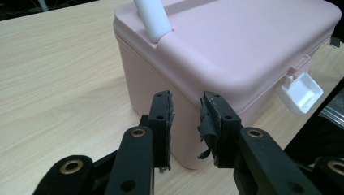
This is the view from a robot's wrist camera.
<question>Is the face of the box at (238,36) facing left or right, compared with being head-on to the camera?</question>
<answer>Right</answer>
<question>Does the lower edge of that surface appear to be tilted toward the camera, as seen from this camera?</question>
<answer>Yes</answer>
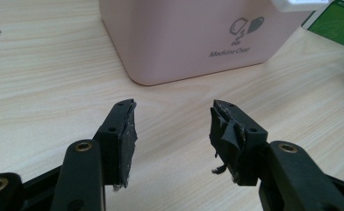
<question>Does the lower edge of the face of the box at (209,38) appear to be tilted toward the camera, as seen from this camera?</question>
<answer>No</answer>
